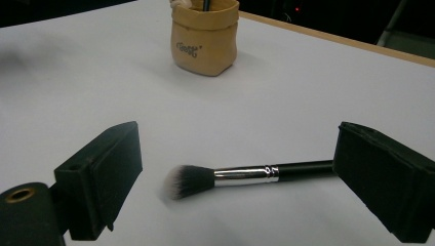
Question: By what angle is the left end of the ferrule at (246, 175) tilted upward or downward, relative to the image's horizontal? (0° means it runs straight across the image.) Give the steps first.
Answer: Ends: left (214, 178); right (279, 173)
Result: 5 degrees downward

